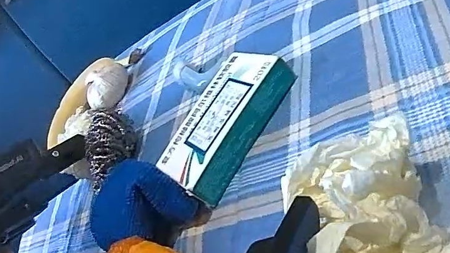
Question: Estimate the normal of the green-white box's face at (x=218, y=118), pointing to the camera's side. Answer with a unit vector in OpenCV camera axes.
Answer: [-0.64, -0.56, -0.53]

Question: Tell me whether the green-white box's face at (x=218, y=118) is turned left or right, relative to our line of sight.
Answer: left

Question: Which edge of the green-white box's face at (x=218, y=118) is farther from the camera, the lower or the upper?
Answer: upper

